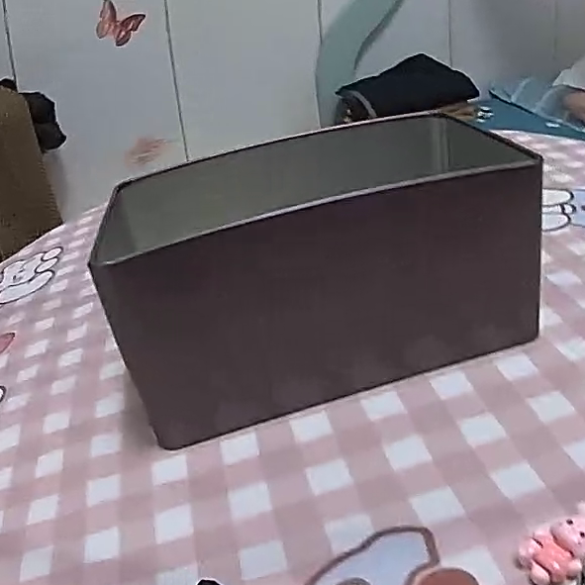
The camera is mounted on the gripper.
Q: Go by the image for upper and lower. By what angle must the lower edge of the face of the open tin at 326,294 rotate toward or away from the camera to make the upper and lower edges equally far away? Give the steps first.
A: Normal (right, down, forward): x=0.18, y=0.42, z=-0.89
Result: Turn it toward the camera by 26°.
